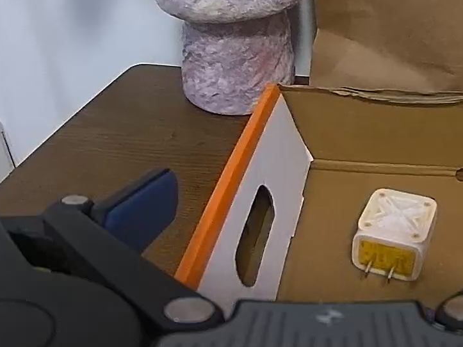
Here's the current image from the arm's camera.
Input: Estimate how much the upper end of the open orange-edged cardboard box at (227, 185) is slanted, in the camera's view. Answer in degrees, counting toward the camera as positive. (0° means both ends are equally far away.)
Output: -49
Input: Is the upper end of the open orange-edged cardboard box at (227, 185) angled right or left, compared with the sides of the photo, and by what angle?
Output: 25 degrees right
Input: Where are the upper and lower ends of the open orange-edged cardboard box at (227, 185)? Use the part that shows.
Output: (274, 85) and (183, 284)
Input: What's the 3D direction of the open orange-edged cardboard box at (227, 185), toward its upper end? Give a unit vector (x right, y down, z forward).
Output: [0.29, -0.61, 0.74]
